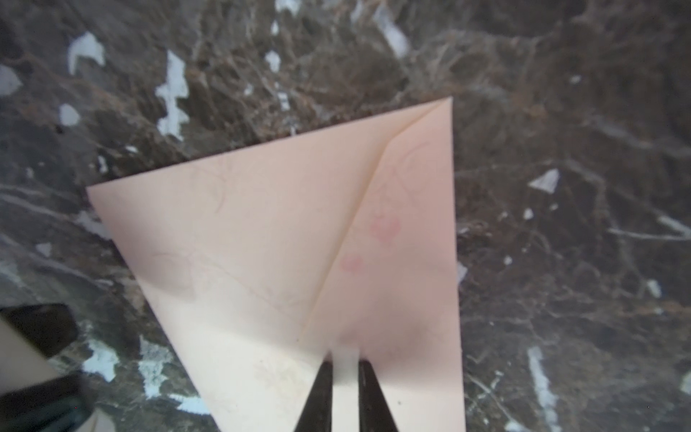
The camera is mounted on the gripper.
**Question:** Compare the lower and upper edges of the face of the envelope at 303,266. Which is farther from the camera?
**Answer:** The lower edge

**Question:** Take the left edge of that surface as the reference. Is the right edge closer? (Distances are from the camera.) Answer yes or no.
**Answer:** Yes

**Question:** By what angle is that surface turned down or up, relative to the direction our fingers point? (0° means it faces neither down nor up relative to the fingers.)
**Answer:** Up by 6°

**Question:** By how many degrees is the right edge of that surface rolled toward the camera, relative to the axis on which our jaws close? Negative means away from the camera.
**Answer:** 5

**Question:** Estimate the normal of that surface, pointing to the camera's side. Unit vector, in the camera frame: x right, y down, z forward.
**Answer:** [-0.08, 0.36, -0.93]

